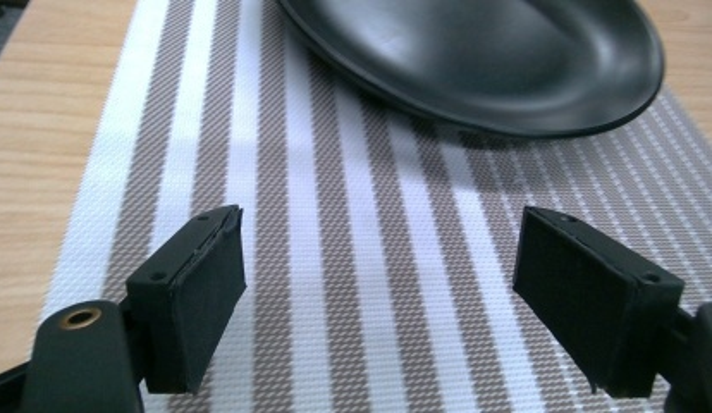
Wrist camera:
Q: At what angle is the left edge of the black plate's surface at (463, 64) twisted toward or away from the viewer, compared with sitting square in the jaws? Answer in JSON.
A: {"direction": "toward", "degrees": 9}
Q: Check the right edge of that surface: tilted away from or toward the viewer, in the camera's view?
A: away
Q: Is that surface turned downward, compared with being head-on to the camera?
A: no
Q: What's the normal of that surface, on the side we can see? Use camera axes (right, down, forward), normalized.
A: [0.17, -0.55, -0.81]
